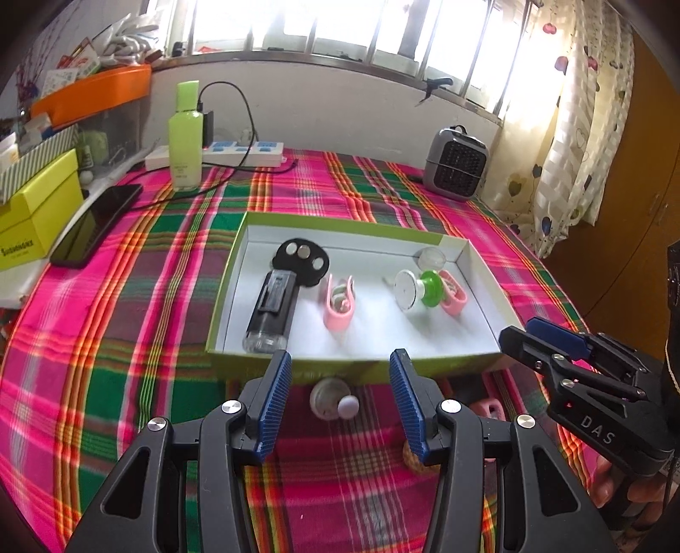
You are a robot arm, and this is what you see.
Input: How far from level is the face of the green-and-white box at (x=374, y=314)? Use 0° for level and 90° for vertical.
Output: 1 degree
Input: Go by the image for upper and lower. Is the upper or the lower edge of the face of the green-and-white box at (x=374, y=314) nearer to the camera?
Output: Lower
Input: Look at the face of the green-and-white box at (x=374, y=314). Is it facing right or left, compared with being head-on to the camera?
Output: Right
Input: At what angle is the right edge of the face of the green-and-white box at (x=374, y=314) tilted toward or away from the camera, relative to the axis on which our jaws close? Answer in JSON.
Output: {"direction": "away", "degrees": 11}
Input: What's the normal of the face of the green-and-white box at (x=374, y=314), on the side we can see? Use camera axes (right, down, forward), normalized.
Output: x=0.20, y=-0.71, z=-0.68
